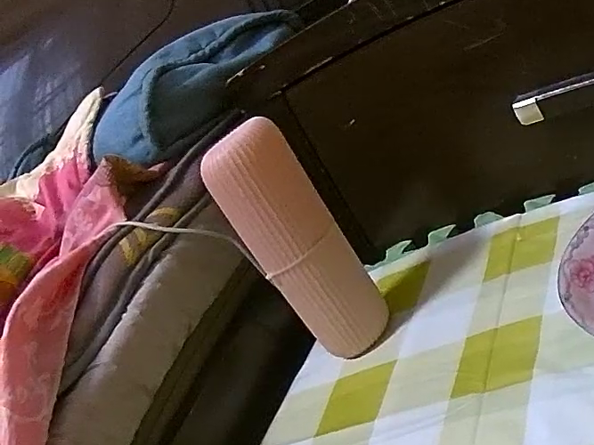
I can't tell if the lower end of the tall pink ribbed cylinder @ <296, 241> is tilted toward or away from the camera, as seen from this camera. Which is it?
Away.

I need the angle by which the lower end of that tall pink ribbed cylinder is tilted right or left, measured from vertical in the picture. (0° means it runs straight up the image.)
32° right.

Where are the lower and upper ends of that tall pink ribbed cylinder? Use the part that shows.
<368, 349> and <230, 131>

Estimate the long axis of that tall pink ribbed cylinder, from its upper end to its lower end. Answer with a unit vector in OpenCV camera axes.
(0.54, 0.79, 0.28)

